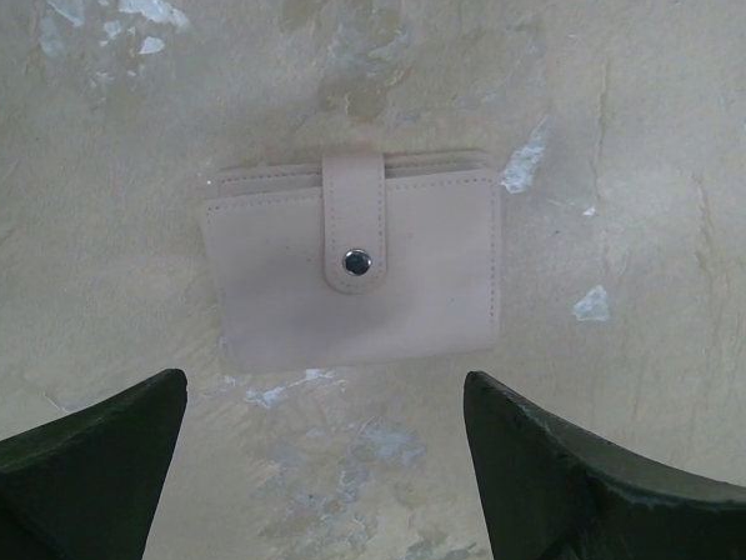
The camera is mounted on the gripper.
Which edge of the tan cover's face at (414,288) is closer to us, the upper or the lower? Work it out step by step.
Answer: Normal (right, down, forward): (0.09, 0.34, -0.94)
Result: upper
